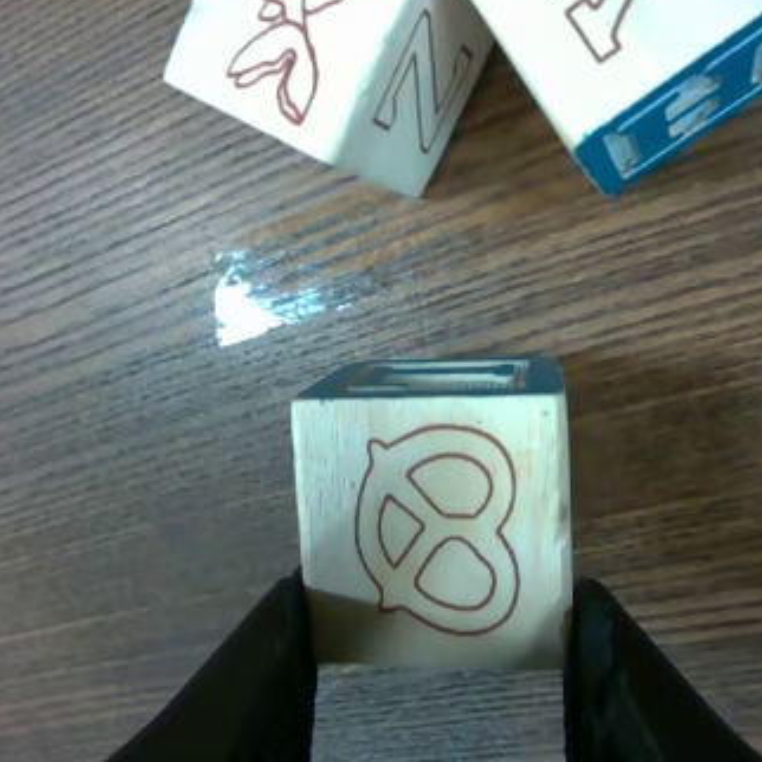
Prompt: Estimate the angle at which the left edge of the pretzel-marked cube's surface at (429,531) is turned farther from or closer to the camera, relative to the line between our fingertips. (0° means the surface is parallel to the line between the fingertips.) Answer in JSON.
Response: {"direction": "farther", "degrees": 7}

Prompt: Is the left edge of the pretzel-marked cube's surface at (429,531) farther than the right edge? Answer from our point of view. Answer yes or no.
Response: yes

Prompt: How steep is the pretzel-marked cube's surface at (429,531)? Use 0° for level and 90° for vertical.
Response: 16°

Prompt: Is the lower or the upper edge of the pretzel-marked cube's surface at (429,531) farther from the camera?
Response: the lower edge

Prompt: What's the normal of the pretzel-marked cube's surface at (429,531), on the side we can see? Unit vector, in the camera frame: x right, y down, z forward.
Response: x=-0.20, y=0.21, z=-0.96

